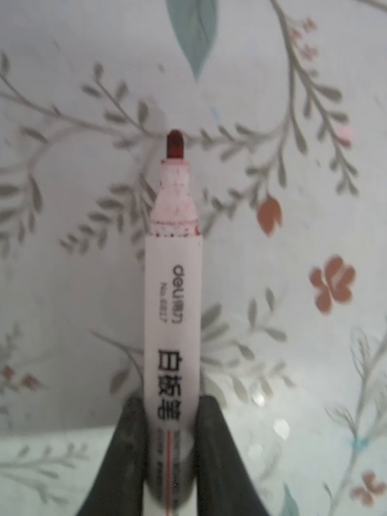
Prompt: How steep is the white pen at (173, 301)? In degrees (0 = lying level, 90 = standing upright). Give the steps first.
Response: Ends: lower (168, 514); upper (175, 130)
Axis, upper to lower (right, down, forward): x=-0.02, y=0.99, z=0.11
Up: x=0.17, y=0.23, z=-0.96
Result: 7°

